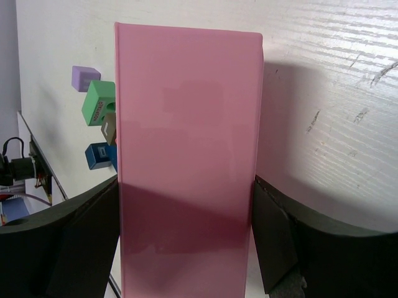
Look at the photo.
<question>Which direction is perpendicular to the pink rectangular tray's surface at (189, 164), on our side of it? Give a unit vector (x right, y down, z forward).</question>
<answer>x=0.06, y=0.16, z=-0.99</answer>
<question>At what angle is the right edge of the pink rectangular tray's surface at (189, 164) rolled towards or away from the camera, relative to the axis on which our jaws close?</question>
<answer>3° away</answer>
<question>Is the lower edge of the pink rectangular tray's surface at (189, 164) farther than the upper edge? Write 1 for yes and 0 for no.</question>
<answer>1</answer>
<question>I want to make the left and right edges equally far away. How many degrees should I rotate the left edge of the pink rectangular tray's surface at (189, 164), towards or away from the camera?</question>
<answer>turn it 1° away from the camera</answer>
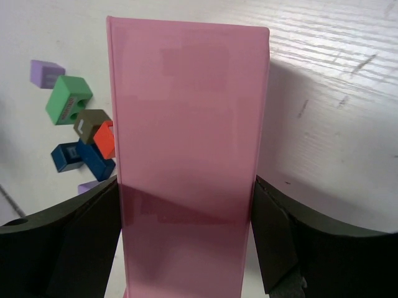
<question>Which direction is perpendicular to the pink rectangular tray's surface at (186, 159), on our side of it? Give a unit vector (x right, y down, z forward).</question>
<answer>x=0.00, y=0.29, z=-0.96</answer>
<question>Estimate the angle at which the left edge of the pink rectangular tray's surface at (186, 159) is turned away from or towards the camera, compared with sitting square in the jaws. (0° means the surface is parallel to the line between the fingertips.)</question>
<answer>0°</answer>
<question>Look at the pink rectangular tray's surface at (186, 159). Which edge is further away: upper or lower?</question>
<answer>lower</answer>
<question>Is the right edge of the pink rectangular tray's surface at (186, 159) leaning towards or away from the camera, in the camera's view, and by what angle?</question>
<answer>3° towards</answer>
